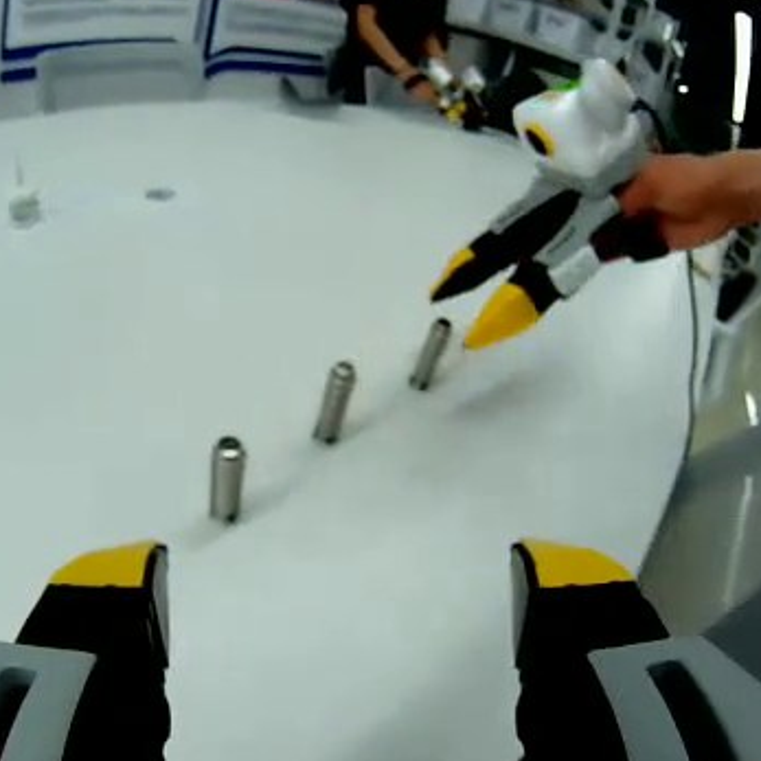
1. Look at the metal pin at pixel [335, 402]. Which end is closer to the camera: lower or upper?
upper
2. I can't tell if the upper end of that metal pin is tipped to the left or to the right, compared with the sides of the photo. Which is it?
right
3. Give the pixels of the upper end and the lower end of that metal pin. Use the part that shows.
[346, 362] and [324, 442]
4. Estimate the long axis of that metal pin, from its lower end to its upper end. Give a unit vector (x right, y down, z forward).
[0.25, -0.73, -0.63]
